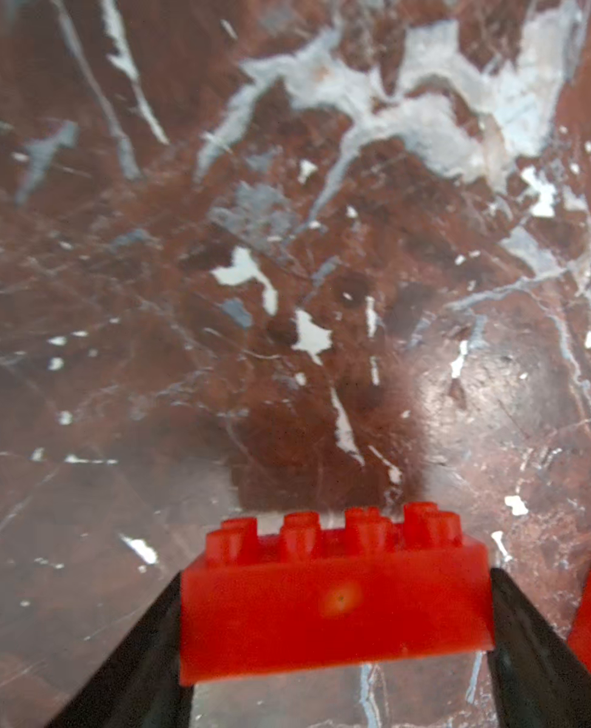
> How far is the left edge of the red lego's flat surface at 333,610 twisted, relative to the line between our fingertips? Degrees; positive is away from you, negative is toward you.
-4
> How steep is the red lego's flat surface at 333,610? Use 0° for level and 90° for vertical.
28°
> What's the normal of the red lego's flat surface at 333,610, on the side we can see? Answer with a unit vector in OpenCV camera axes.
(-0.03, -0.15, -0.99)
